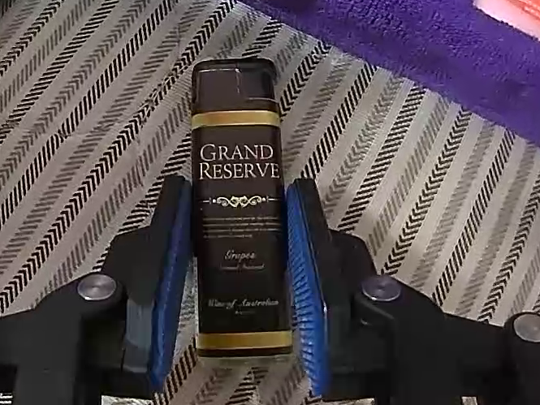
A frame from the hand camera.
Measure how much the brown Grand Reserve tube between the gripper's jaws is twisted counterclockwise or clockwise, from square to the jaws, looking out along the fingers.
counterclockwise by 4 degrees
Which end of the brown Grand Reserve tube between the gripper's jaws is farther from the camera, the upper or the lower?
the upper end
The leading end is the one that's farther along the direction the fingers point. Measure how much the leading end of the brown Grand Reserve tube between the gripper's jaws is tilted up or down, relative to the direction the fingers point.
up by 48 degrees
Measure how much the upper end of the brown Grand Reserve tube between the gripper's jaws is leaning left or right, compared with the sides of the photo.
left by 3 degrees
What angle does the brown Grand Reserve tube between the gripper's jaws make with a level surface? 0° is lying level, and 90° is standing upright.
0 degrees
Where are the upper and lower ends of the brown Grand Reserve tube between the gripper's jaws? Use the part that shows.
(232, 59) and (246, 356)
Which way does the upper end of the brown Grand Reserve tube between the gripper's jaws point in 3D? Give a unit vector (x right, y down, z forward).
[-0.06, -0.98, 0.19]
